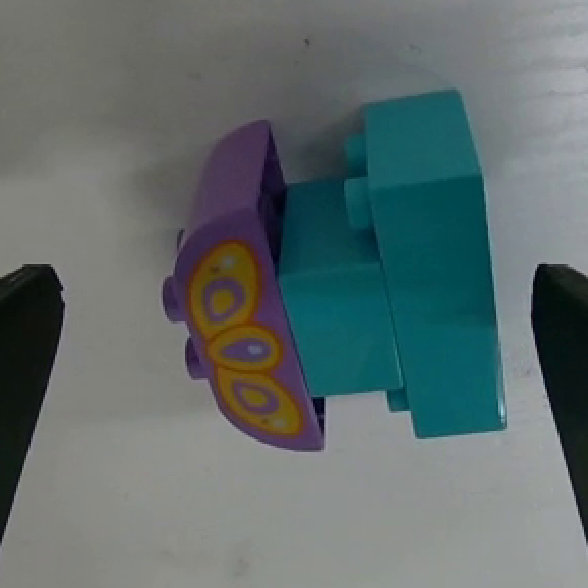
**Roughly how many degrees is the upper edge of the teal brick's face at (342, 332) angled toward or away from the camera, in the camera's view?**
40 degrees toward

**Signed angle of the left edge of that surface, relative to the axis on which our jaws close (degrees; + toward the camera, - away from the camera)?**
-3

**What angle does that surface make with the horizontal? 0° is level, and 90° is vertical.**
3 degrees

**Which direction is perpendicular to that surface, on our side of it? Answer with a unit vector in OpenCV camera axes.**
[-0.09, 0.61, -0.79]

